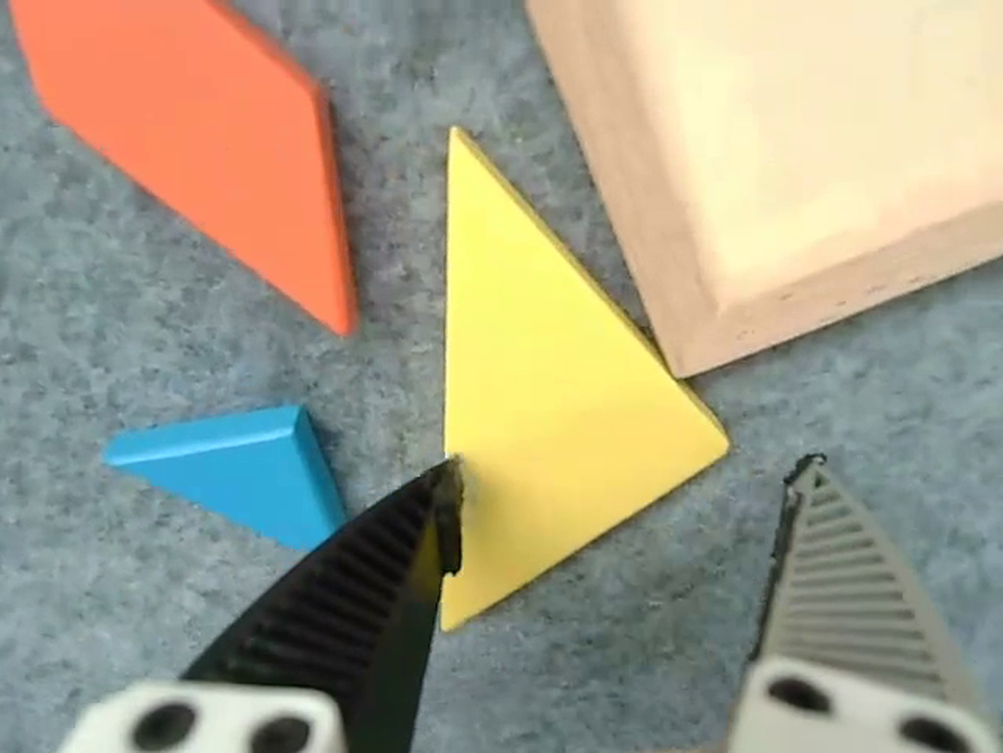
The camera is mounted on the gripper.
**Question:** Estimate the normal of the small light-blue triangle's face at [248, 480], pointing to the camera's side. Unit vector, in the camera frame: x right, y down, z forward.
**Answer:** (0.03, 0.53, -0.85)

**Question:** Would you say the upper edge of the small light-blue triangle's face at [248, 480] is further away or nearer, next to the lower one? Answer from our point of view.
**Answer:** Nearer

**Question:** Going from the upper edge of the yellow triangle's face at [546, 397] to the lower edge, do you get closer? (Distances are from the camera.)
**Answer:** Nope

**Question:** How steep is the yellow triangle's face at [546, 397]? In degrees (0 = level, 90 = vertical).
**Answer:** 3°

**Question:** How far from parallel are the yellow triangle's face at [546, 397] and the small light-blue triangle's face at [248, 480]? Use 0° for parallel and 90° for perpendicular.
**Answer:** 5°

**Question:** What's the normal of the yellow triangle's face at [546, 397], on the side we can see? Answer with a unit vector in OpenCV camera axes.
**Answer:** (-0.03, 0.49, -0.87)

